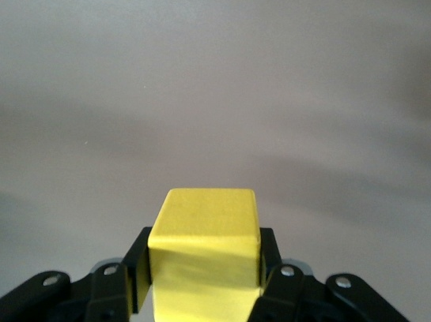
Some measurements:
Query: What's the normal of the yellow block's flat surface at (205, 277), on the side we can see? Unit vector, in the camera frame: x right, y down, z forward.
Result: x=-0.07, y=0.27, z=-0.96
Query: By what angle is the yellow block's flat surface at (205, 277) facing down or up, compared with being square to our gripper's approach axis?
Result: down by 4 degrees
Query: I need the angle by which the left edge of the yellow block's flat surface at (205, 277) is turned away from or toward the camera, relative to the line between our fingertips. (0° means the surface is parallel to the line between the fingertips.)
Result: away by 2 degrees
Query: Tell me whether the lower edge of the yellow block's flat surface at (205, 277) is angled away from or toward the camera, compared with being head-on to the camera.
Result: away
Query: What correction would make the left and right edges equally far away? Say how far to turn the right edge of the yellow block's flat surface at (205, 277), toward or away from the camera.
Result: turn it away from the camera by 6 degrees
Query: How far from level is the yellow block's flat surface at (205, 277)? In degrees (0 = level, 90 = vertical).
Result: 5 degrees
